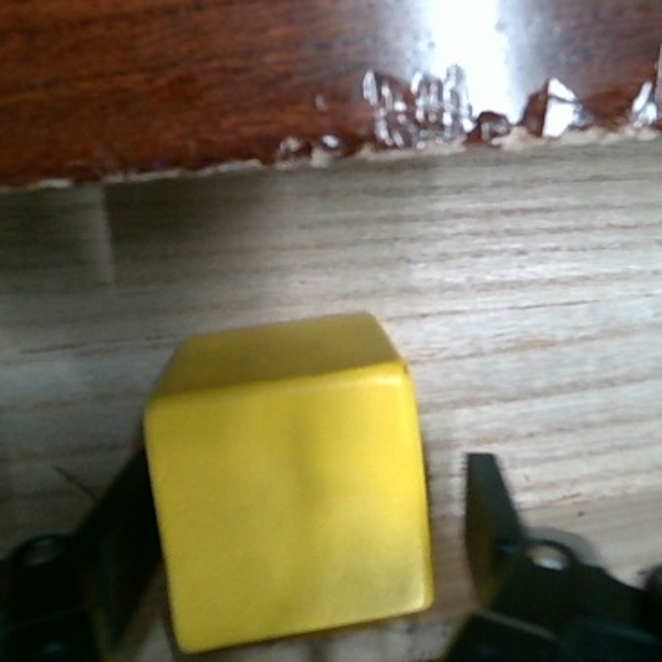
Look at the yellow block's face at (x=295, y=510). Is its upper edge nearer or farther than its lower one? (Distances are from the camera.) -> Nearer.
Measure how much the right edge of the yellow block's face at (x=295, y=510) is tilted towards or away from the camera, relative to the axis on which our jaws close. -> 7 degrees away from the camera.
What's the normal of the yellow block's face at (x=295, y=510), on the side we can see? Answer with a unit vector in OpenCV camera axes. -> x=0.07, y=0.20, z=-0.98
